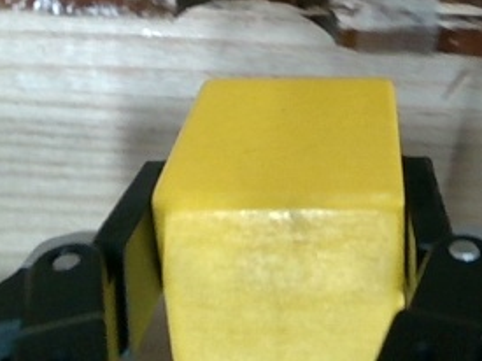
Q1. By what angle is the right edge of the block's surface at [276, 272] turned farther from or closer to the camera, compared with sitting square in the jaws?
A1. Closer by 1°

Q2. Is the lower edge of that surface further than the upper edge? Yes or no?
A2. Yes

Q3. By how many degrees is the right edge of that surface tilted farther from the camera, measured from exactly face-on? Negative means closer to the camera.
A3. -6

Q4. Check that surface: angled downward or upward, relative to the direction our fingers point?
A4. Down

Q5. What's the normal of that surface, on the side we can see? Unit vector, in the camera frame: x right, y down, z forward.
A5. x=-0.13, y=0.57, z=-0.81

